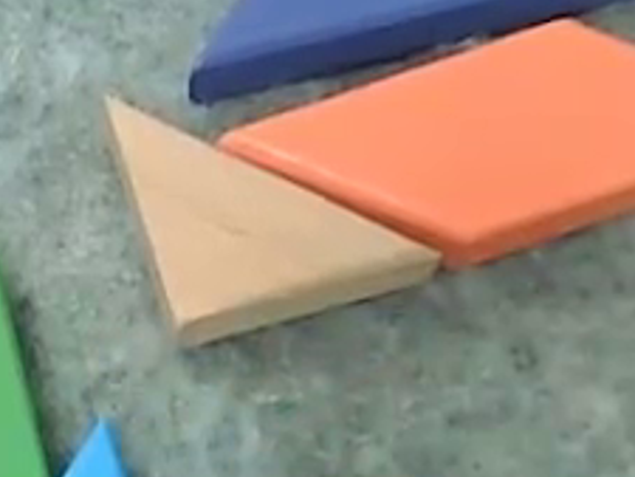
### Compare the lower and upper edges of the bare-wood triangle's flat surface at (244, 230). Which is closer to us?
The lower edge

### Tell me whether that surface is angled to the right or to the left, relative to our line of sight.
To the right

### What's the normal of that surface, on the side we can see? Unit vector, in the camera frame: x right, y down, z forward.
x=0.18, y=-0.57, z=-0.80

